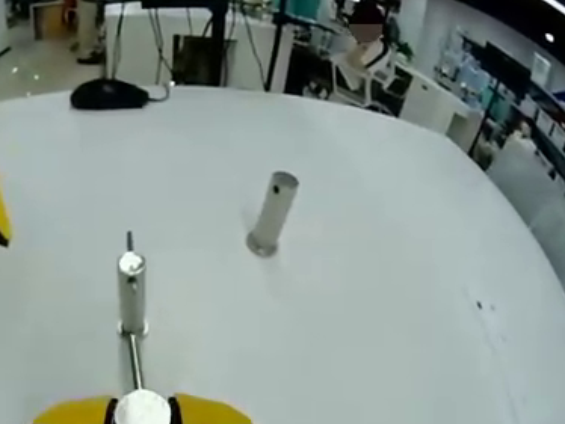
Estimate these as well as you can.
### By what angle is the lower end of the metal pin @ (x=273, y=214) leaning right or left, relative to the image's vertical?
Left by 20 degrees

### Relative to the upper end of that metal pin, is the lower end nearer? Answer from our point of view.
No

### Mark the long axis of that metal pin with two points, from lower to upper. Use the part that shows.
(x=257, y=254) and (x=287, y=173)

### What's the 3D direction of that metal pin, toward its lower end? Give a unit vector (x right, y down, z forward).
(-0.31, 0.75, 0.59)

